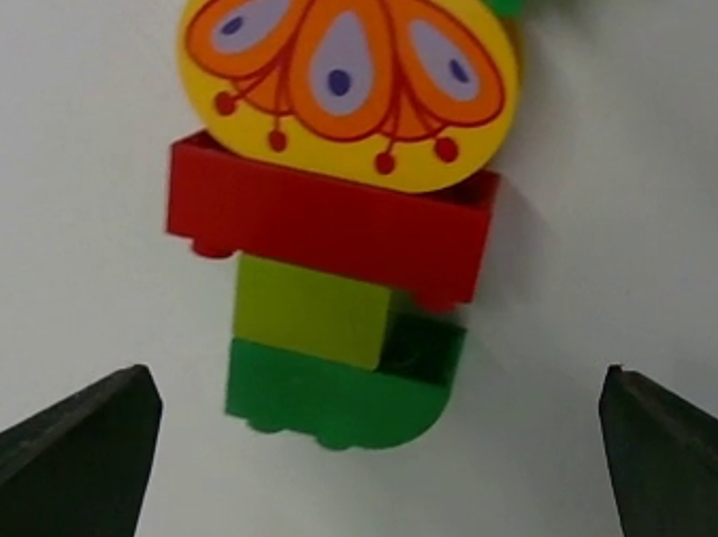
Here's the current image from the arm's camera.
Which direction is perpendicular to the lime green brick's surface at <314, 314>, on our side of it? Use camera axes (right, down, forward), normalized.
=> x=-0.21, y=0.33, z=-0.92
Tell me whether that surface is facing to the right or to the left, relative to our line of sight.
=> Left
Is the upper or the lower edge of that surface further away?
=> Lower
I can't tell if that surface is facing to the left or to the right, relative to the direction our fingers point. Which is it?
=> Left
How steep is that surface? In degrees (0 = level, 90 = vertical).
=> 2°
